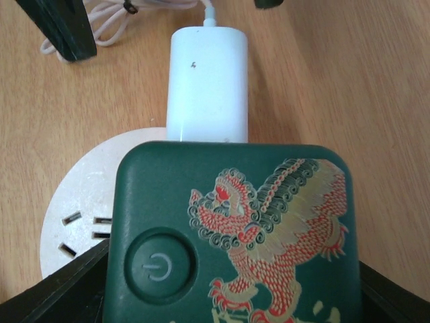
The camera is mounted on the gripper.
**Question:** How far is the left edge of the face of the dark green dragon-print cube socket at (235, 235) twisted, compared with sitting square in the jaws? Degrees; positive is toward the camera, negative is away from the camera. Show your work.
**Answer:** Normal (right, down, forward): [0.00, -0.17, -0.99]
Line between the fingertips: [1.00, 0.00, 0.00]
Result: 0

